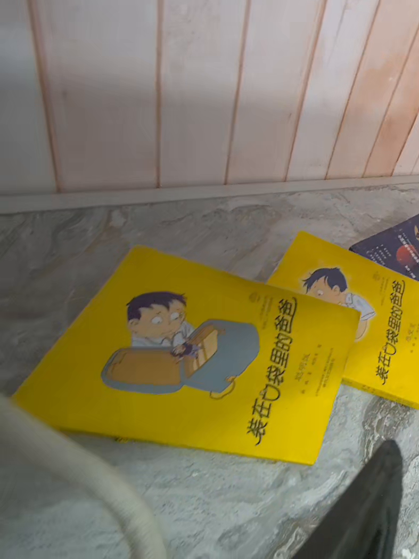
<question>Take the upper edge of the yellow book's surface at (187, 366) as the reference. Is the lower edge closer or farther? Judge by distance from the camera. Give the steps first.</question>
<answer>Normal (right, down, forward): x=-0.06, y=-0.45, z=-0.89
Result: Closer.</answer>
